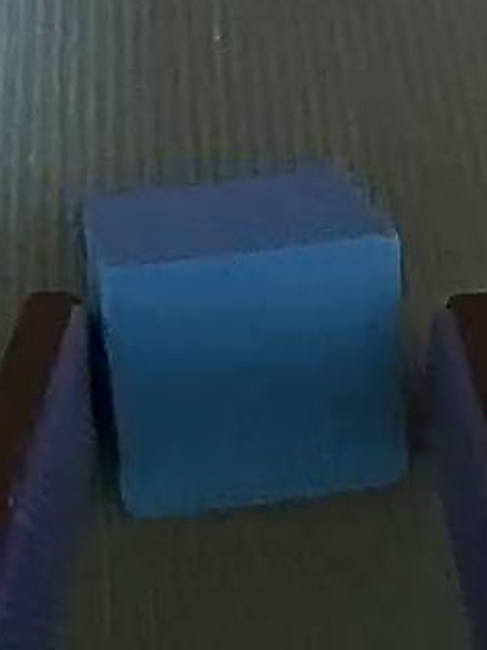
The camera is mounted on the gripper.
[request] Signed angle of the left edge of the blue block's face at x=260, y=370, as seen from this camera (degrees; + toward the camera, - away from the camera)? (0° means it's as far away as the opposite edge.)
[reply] 2
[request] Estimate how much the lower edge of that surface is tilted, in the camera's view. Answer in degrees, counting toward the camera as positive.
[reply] -15
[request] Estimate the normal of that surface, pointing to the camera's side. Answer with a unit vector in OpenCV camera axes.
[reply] x=0.01, y=0.23, z=-0.97
